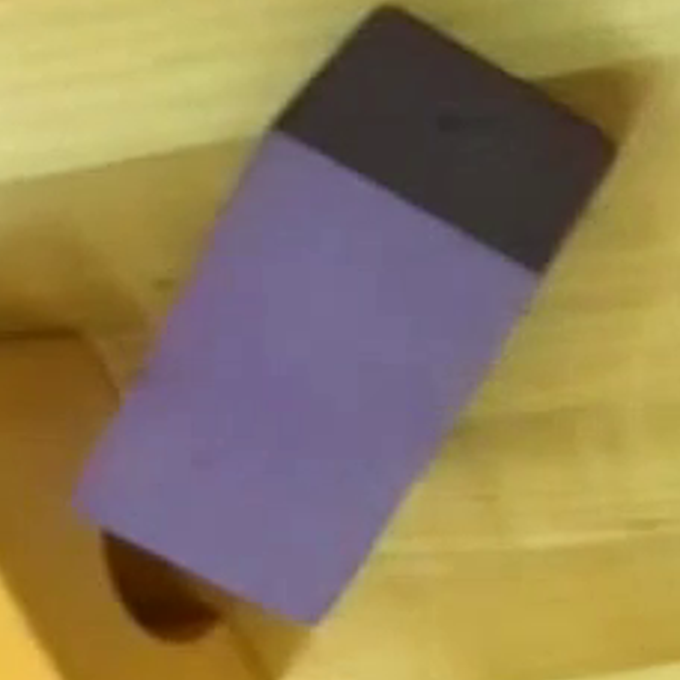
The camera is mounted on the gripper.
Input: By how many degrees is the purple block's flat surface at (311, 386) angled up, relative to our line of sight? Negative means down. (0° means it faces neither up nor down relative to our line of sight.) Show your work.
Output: Normal (right, down, forward): (-0.36, 0.54, -0.76)
Result: -36
